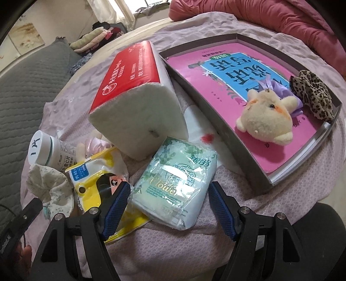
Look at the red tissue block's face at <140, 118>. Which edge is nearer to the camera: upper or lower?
The upper edge

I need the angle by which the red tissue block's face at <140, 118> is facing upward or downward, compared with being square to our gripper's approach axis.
Downward by 39 degrees

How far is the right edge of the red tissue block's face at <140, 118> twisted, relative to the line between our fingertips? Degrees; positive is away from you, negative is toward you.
10

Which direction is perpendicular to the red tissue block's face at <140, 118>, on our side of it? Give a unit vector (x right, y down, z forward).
x=0.18, y=0.77, z=-0.62

